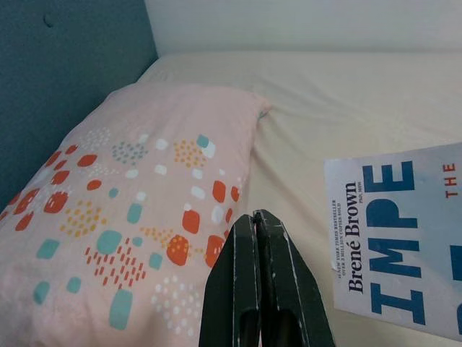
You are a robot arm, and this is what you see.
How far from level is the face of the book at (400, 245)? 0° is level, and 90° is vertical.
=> 56°
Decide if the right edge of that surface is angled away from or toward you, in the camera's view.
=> toward
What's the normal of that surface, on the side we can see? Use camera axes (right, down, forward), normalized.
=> (-0.72, -0.03, -0.69)
